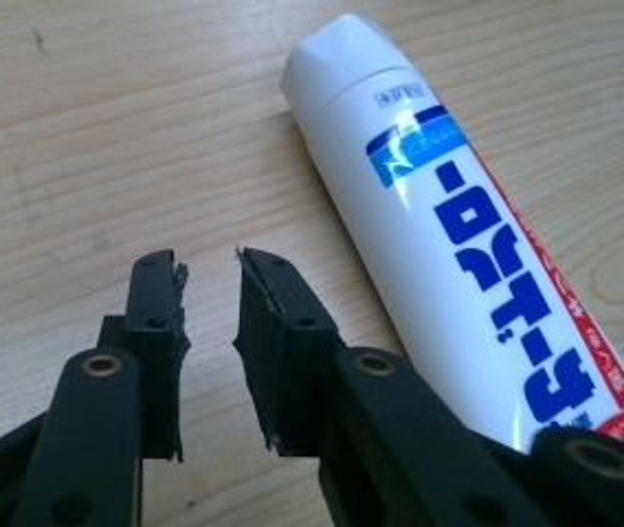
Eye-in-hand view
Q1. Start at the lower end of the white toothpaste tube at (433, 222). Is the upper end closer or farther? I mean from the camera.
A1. Farther.

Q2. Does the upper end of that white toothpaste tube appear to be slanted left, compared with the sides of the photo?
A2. Yes.

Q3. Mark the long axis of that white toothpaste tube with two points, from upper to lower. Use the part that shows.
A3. (316, 30) and (570, 448)

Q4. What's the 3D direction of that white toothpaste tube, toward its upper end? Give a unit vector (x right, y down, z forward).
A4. (-0.43, -0.89, 0.16)

